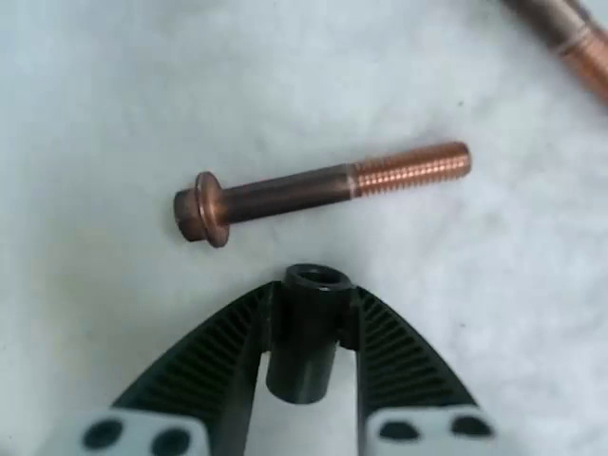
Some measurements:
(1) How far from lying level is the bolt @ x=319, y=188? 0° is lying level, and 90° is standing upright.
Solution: 8 degrees
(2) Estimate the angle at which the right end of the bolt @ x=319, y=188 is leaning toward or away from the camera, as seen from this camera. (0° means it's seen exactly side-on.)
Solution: toward by 5 degrees
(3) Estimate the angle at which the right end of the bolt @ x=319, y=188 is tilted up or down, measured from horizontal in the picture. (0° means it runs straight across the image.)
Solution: up by 12 degrees
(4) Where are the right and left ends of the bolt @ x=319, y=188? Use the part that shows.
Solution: x=470, y=155 and x=175, y=219
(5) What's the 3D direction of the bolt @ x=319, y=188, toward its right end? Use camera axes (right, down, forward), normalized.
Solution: [0.97, -0.20, -0.13]
